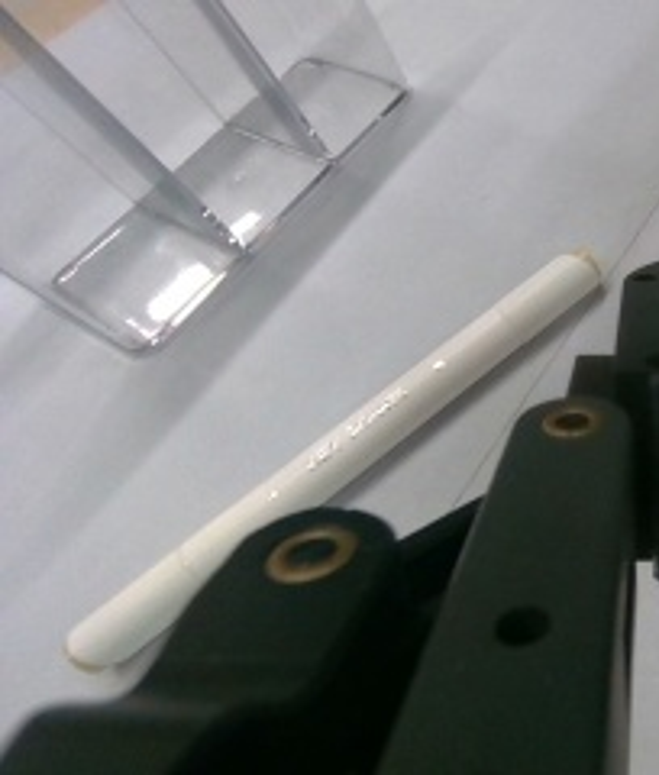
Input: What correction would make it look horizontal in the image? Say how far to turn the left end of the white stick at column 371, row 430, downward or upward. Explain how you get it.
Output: Ends: left column 69, row 657; right column 594, row 261
Result: turn it 37° up
